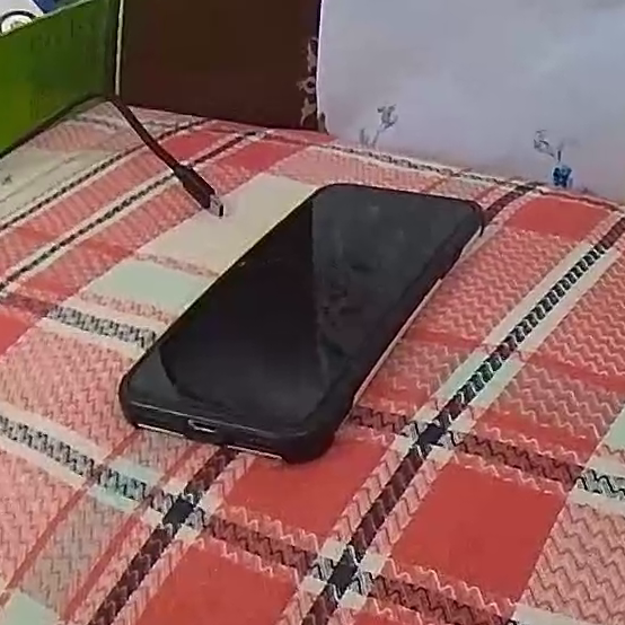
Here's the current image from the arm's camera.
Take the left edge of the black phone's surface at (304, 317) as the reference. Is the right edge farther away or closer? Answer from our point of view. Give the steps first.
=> Normal (right, down, forward): x=-0.09, y=-0.85, z=-0.52
Result: closer
